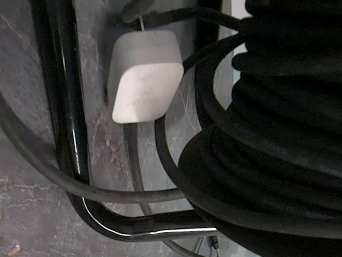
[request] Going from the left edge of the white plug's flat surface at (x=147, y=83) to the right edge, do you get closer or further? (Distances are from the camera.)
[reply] further
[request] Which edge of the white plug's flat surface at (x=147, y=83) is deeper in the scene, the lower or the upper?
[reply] lower
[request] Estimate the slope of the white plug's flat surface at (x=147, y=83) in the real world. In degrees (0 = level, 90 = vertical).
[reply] 59°
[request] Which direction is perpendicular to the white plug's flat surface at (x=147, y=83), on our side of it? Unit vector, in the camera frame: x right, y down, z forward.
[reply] [0.22, 0.82, -0.54]
